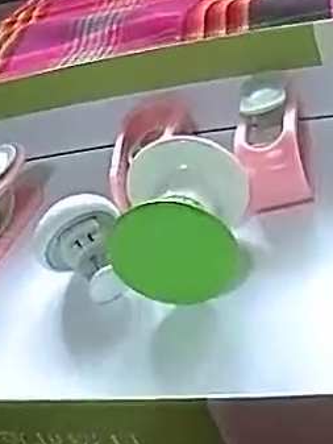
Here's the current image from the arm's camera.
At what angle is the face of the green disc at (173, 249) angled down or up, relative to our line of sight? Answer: 39° down
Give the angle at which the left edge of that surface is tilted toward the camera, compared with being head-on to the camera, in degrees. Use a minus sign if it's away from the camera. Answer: -13
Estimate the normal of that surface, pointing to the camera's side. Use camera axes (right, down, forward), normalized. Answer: (-0.18, 0.59, -0.79)
